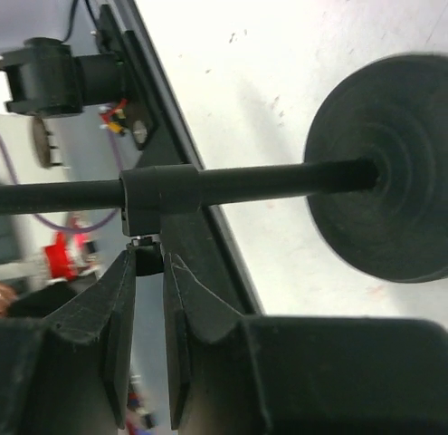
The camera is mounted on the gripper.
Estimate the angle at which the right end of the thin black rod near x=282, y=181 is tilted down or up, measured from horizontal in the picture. Up by 5°
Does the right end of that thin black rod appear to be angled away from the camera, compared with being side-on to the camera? Yes
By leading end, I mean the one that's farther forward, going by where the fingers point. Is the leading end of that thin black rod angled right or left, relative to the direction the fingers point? Right
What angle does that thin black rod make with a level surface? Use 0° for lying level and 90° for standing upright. 81°
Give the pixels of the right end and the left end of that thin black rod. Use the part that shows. x=377, y=174 and x=200, y=188
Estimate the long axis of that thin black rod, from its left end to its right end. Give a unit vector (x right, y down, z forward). [0.86, -0.10, 0.51]
